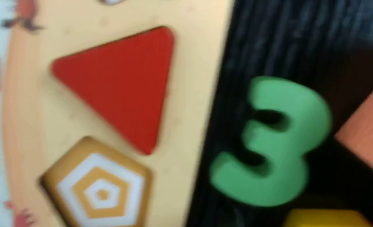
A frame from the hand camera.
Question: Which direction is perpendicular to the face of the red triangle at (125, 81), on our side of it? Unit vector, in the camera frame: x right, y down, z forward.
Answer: (0.00, 0.14, -0.99)

